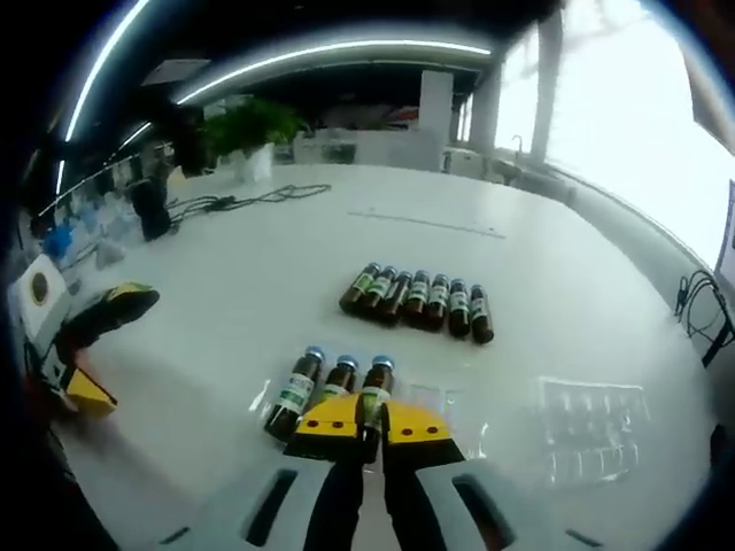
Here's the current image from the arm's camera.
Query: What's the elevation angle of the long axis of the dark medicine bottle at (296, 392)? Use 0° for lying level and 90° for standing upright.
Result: 0 degrees
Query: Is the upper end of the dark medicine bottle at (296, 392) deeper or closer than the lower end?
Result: Deeper
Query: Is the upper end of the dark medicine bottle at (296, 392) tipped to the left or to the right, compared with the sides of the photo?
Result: Right
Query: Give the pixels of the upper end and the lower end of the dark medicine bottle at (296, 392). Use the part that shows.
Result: (318, 346) and (275, 438)
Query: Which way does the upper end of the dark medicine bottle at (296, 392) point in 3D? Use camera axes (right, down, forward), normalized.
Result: (0.23, -0.54, 0.81)
